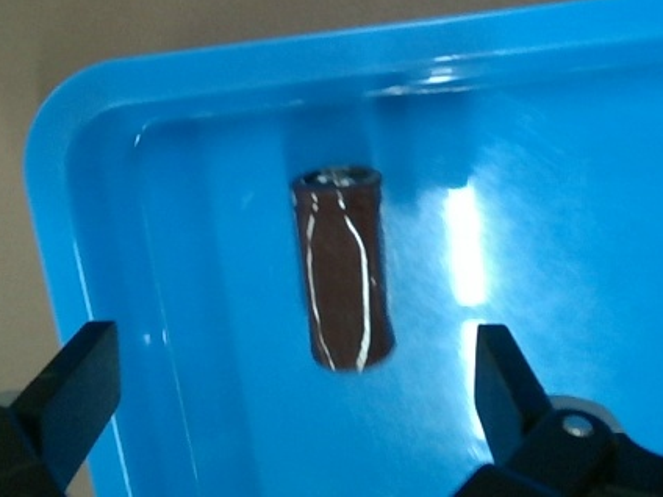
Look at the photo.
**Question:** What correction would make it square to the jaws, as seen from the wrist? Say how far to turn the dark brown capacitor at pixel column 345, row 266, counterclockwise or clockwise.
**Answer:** Turn it CW by 4°

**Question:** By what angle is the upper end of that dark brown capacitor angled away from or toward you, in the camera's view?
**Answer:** Toward by 22°

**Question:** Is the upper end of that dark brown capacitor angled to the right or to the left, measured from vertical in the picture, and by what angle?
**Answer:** Left by 5°

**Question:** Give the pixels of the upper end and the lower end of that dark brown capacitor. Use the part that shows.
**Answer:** column 337, row 167 and column 354, row 371

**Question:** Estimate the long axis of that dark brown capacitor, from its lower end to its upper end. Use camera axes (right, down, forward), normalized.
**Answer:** (-0.08, -0.94, -0.34)

